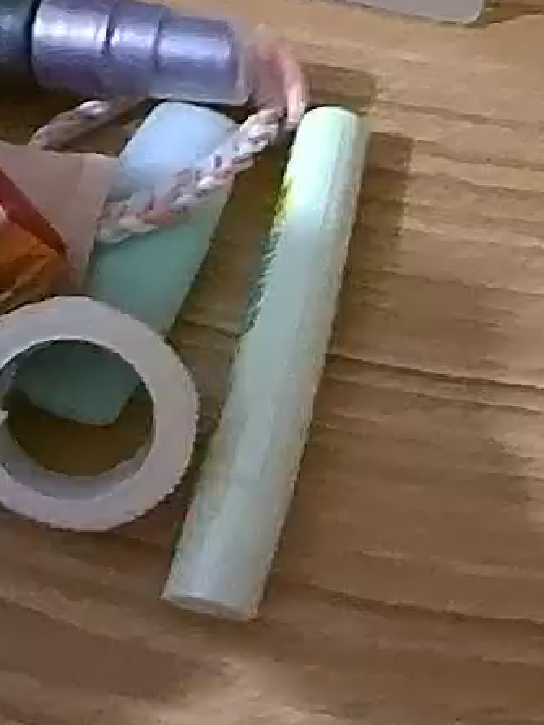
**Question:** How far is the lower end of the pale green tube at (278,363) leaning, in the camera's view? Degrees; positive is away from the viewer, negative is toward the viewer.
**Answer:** -26

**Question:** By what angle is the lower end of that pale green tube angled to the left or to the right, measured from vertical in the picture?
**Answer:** 14° left

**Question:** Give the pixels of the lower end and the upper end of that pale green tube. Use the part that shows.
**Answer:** (210,615) and (336,105)

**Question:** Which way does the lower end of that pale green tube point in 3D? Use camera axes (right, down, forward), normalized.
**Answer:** x=-0.20, y=0.89, z=-0.41

